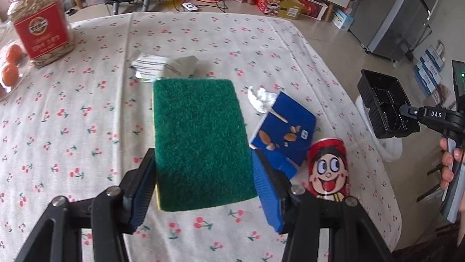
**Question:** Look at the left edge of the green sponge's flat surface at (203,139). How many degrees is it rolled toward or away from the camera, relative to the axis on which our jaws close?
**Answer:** toward by 10 deg

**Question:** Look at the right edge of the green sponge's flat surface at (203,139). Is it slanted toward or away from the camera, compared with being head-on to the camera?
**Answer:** away

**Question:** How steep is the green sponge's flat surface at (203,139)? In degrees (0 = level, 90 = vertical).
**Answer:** 7 deg

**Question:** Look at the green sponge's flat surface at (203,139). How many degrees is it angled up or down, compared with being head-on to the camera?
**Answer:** up by 18 deg

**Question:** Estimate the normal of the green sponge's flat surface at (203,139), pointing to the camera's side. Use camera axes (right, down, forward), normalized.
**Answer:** (0.31, -0.35, -0.88)

